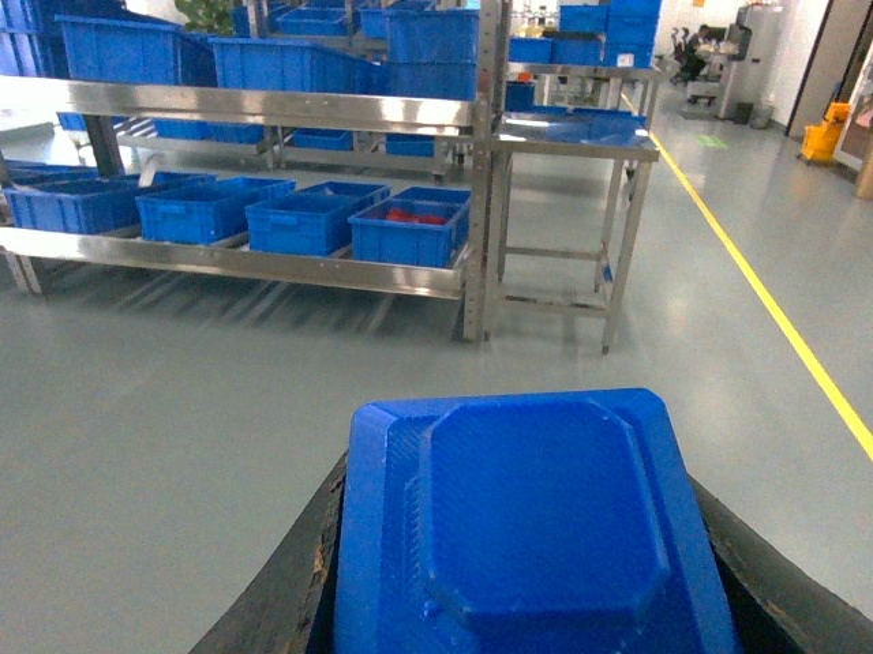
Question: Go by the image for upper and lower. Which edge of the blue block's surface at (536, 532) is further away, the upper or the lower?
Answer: Upper.

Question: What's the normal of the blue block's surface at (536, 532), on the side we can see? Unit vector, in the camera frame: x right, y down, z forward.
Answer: (0.02, -0.55, -0.84)

